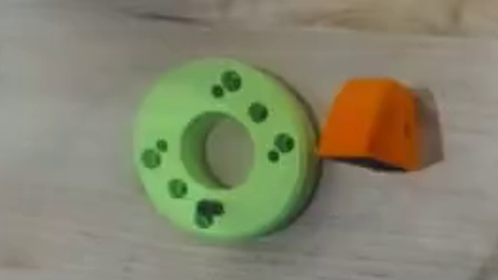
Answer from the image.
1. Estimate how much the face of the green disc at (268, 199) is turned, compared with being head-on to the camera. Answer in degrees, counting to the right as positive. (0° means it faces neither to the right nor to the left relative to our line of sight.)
-24
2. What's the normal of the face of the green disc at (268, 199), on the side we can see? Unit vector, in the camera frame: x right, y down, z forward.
x=-0.43, y=-0.07, z=-0.90
